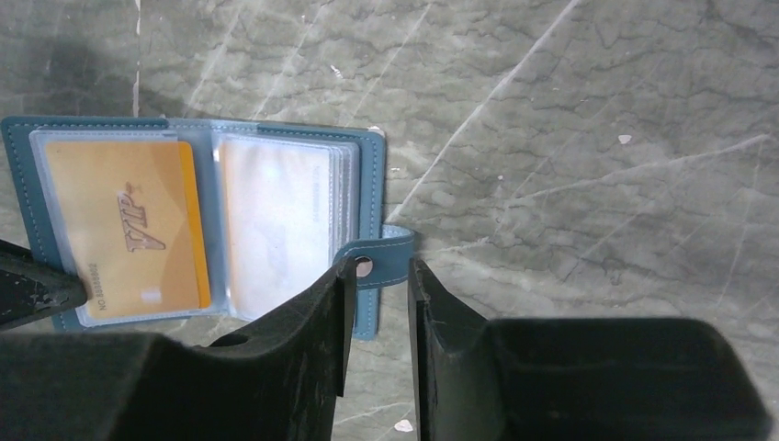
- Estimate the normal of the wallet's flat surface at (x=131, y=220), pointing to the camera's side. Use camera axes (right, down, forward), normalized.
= (0.25, 0.34, -0.90)
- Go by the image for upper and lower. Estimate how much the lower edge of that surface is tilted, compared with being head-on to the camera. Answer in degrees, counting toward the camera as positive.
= -21
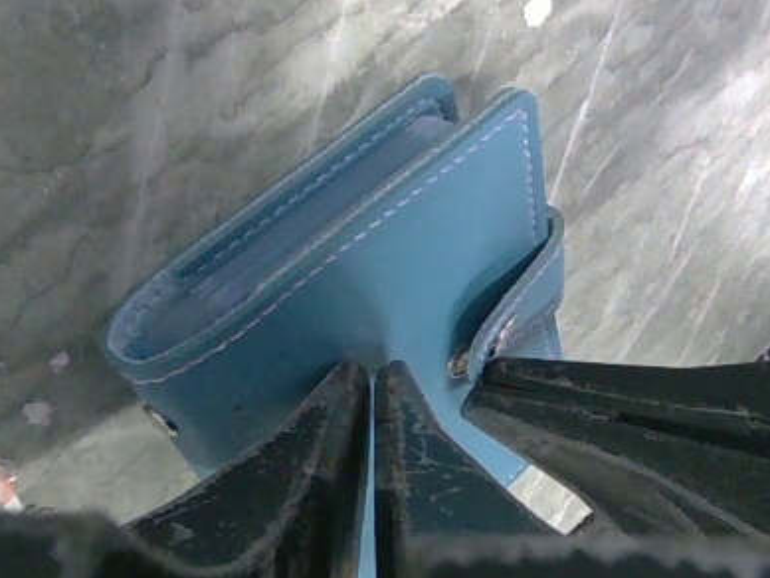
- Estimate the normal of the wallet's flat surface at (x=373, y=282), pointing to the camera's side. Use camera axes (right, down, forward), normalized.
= (0.63, 0.48, -0.61)
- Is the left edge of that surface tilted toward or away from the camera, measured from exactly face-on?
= Toward
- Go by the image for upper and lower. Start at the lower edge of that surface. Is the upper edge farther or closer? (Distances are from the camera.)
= Closer
